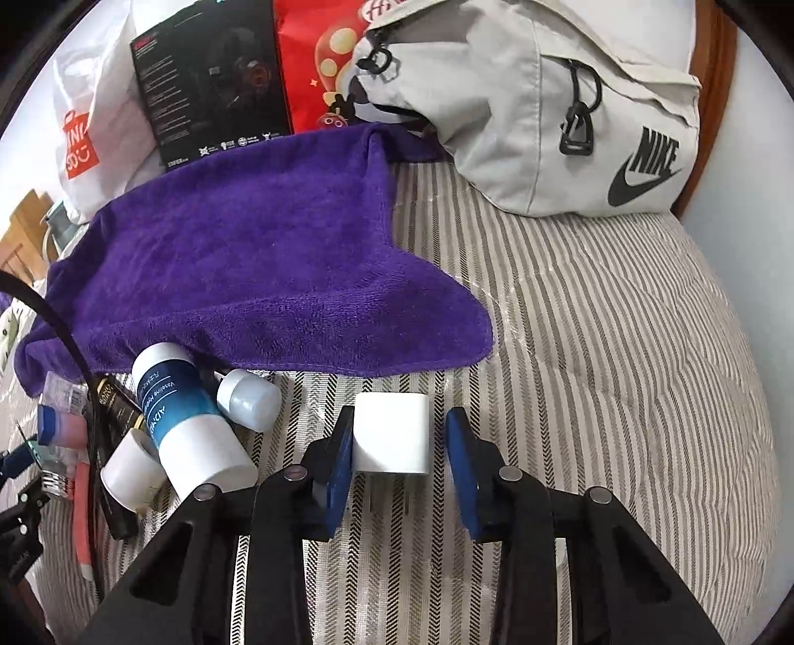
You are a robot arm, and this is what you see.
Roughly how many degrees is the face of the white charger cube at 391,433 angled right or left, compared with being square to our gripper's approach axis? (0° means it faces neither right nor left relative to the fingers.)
Left by 6°.
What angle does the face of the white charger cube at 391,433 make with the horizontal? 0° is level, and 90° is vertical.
12°.
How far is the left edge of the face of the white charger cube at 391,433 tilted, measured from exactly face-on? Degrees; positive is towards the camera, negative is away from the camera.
-7
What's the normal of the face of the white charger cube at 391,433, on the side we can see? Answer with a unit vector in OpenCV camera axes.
x=-0.10, y=-0.41, z=-0.91
